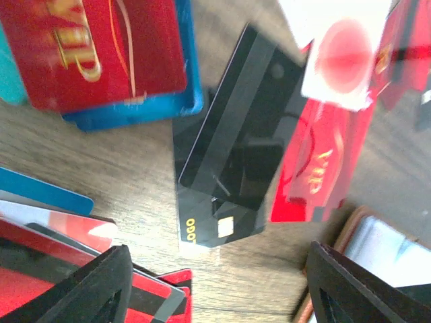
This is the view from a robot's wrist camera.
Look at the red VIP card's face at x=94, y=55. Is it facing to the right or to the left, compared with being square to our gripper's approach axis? right
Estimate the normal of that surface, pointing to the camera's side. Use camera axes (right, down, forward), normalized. [0.46, 0.24, -0.85]
